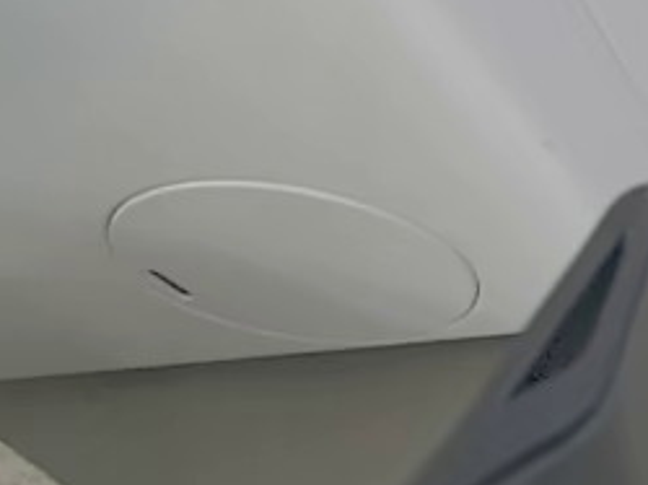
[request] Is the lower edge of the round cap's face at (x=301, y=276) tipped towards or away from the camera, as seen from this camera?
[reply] away
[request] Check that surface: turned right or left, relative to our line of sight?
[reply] left
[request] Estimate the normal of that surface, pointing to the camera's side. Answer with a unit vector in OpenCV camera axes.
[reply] x=-0.22, y=0.88, z=-0.42
